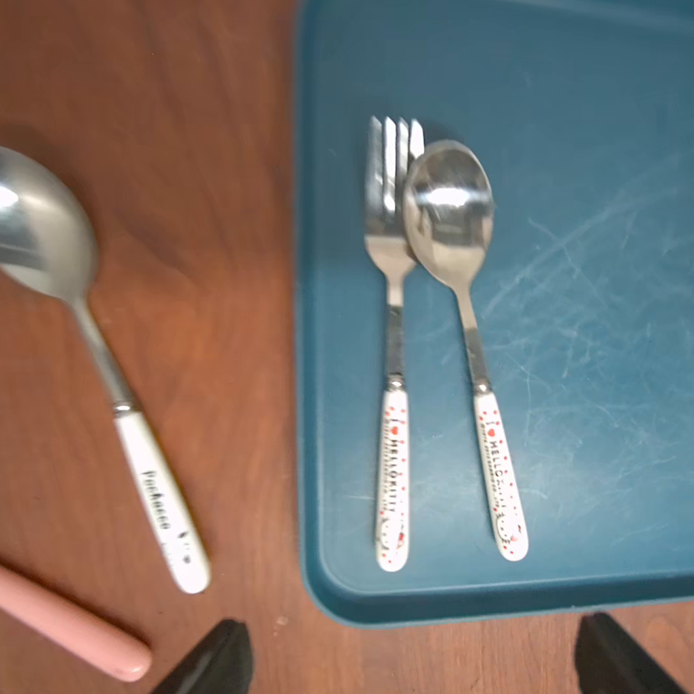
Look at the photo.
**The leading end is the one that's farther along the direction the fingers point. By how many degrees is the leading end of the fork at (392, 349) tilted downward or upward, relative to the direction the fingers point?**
Up by 72°

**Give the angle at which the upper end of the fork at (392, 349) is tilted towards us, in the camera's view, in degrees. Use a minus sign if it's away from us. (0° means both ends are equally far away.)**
7

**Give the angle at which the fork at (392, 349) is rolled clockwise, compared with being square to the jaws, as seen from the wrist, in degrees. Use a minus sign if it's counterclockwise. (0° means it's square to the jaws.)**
-1

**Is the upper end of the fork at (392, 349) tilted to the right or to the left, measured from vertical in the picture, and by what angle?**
Left by 2°

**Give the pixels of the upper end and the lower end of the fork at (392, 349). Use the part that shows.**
(385, 117) and (398, 571)

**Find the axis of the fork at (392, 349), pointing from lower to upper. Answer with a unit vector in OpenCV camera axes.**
x=-0.04, y=-0.99, z=-0.10

